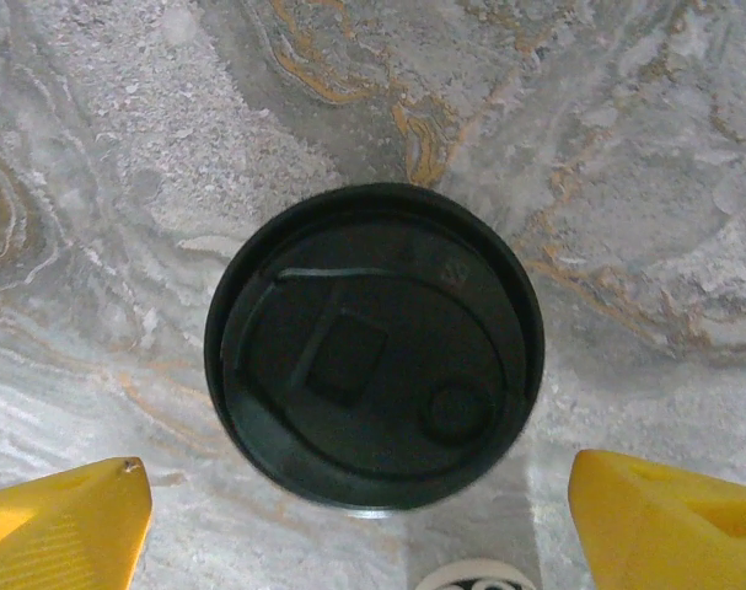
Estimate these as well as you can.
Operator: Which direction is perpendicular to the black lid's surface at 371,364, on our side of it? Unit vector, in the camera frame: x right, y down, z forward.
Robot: x=0.07, y=0.14, z=-0.99
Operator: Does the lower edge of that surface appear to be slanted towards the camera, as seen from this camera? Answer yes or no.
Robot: No
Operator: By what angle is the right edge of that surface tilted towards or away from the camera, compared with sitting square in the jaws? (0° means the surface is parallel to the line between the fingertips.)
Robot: Away by 2°
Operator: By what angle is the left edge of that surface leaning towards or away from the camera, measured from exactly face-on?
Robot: Towards by 4°
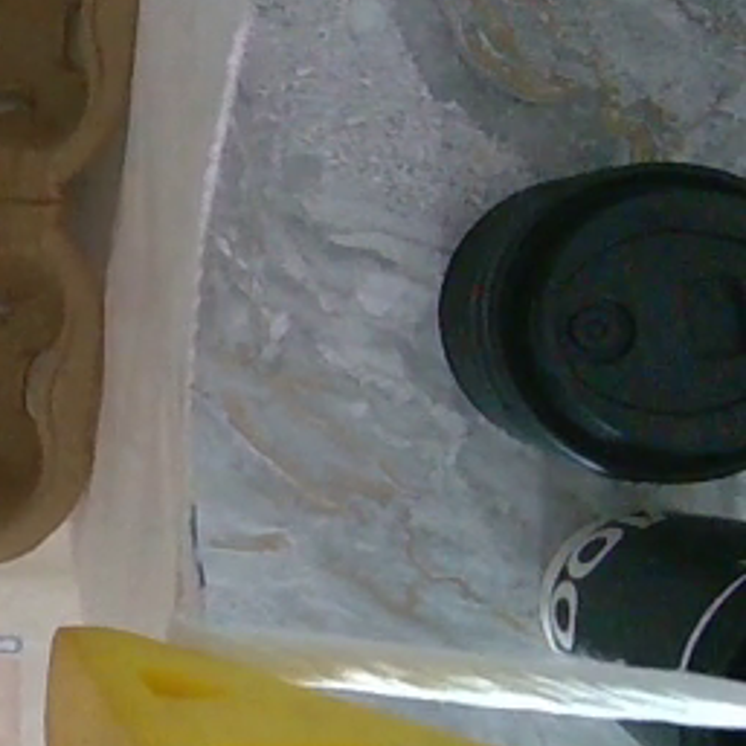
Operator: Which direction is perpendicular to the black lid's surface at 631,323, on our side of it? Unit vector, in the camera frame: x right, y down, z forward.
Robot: x=0.24, y=0.02, z=-0.97
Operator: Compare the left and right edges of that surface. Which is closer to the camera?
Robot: Left
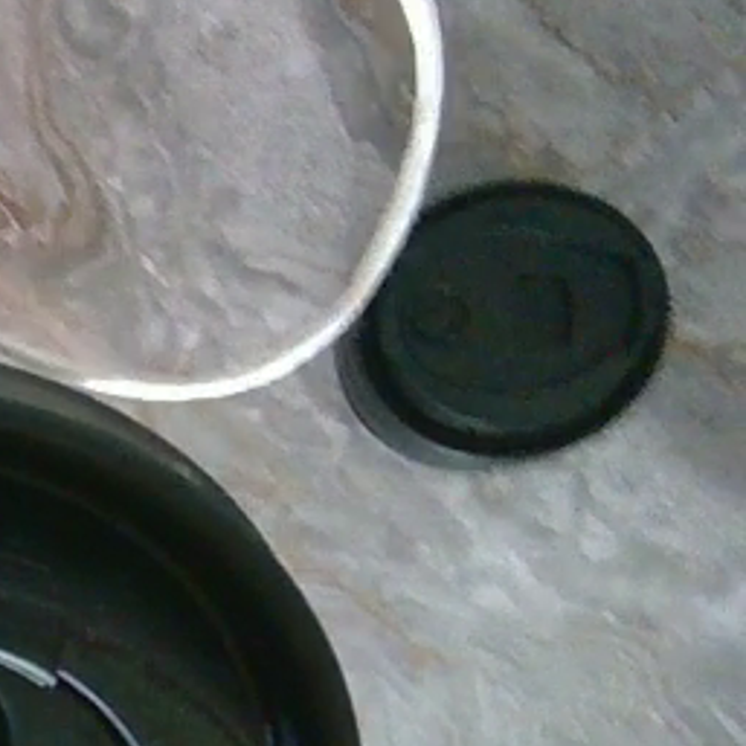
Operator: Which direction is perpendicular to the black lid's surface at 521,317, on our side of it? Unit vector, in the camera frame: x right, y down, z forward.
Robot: x=0.13, y=-0.18, z=-0.98
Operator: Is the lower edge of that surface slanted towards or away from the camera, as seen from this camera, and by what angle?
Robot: Towards by 13°
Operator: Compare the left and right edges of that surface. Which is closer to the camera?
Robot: Left
